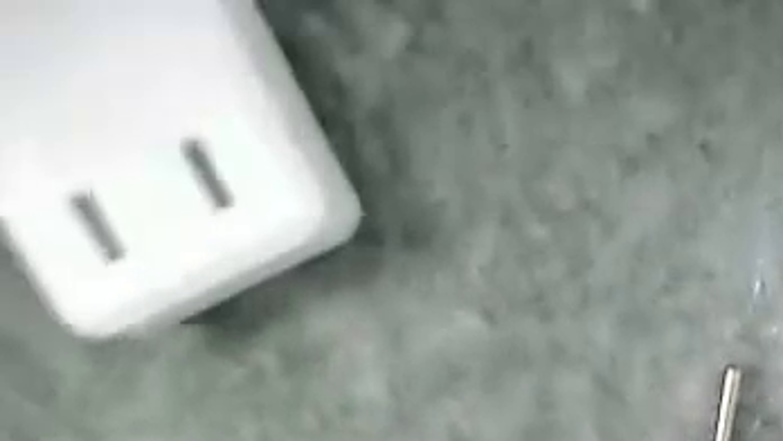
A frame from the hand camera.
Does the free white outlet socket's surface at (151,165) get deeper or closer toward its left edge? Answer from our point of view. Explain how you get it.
Normal (right, down, forward): x=-0.07, y=-0.04, z=-1.00
Result: Deeper.
